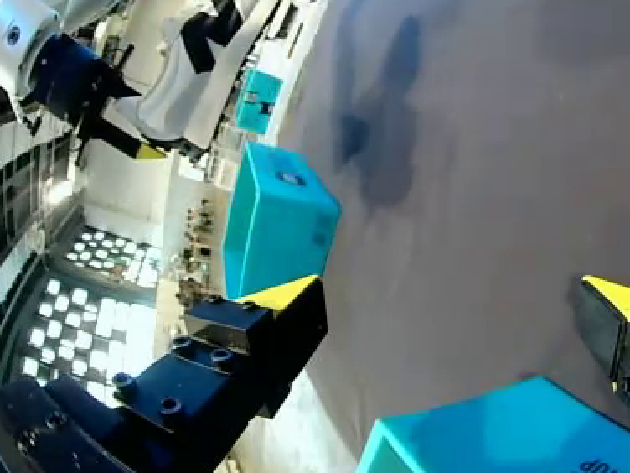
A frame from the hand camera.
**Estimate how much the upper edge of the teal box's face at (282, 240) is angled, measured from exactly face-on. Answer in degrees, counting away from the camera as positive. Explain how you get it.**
Normal (right, down, forward): [0.27, 0.41, -0.87]
Result: -25

